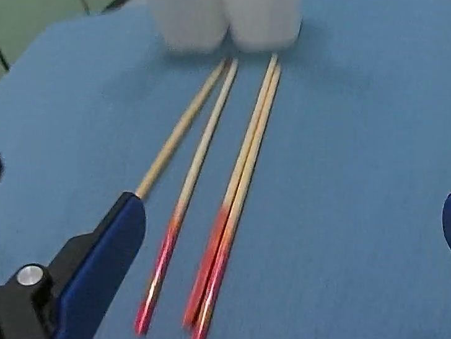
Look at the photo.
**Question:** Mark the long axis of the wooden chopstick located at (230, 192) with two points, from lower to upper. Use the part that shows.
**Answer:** (187, 328) and (276, 54)

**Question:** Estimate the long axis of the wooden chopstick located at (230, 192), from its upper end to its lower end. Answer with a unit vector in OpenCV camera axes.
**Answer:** [-0.28, 0.78, -0.56]

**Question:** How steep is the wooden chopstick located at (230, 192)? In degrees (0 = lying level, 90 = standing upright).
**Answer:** 0 degrees

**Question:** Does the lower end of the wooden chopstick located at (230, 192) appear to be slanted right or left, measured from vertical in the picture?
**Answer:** left

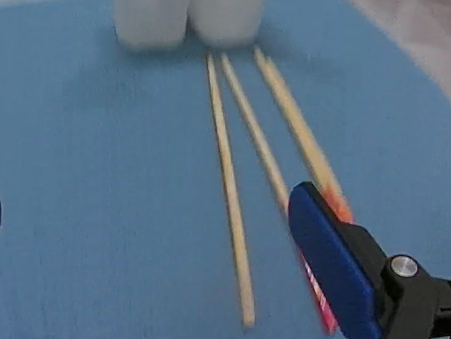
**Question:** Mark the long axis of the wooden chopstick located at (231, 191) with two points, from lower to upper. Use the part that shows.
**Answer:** (249, 327) and (207, 54)

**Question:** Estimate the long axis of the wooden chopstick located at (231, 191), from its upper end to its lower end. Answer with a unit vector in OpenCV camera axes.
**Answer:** [0.13, 0.79, -0.60]

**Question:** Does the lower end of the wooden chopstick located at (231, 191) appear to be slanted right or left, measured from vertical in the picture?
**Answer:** right

